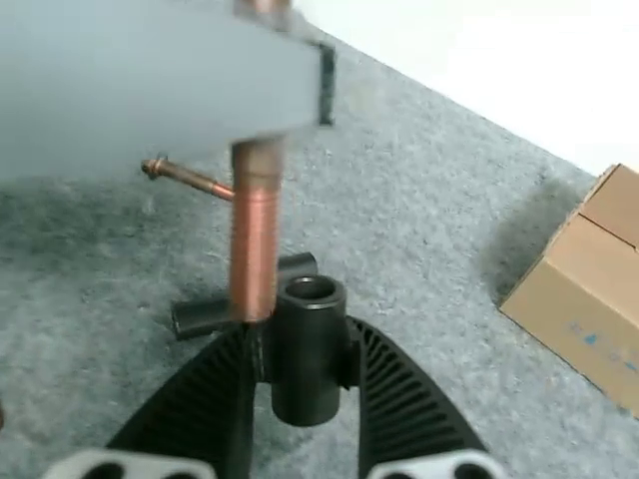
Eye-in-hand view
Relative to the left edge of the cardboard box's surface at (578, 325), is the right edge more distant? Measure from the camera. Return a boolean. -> False
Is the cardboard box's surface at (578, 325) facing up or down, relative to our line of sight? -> Down
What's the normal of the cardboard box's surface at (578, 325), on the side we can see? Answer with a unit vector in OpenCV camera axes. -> [-0.68, 0.46, -0.57]
